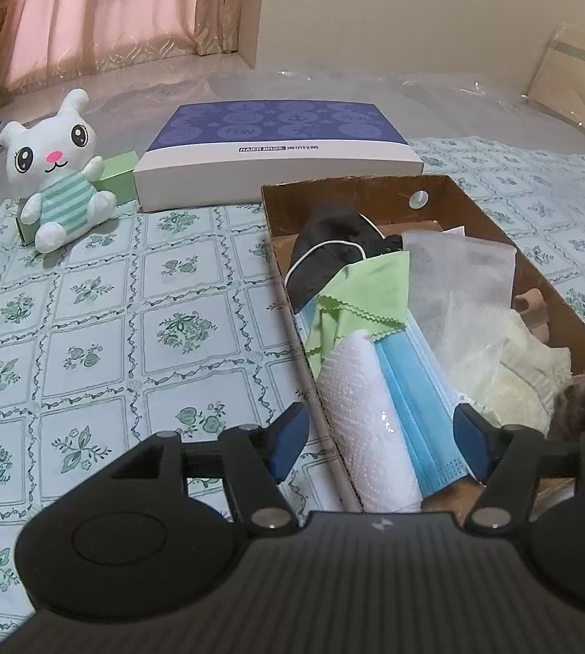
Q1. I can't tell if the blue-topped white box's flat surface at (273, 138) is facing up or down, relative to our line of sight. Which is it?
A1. Up.

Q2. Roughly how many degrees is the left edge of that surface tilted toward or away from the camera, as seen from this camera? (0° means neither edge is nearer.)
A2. 1 degree toward.

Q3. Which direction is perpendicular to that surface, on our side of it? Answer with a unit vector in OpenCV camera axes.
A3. x=-0.01, y=-0.64, z=-0.77

